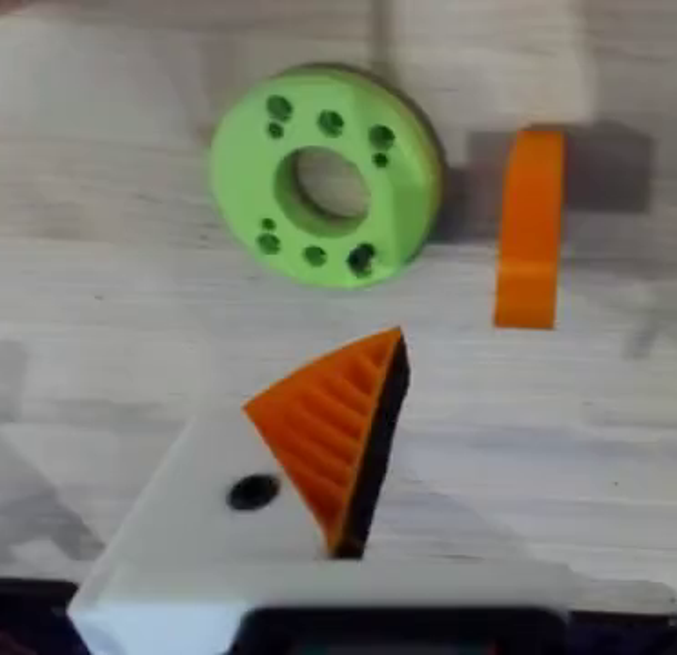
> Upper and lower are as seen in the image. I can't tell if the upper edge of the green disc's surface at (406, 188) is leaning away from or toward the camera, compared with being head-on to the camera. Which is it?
Toward the camera.
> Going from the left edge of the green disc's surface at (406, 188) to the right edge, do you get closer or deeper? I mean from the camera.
Closer.
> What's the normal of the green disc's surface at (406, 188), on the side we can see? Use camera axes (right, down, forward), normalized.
x=-0.29, y=0.53, z=-0.80
